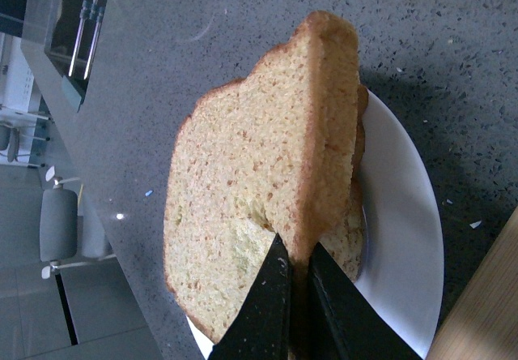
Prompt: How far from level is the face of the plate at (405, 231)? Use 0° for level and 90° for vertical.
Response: 1 deg

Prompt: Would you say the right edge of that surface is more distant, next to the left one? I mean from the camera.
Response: no

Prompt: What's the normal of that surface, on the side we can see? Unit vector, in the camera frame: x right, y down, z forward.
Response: x=-0.73, y=-0.07, z=-0.68

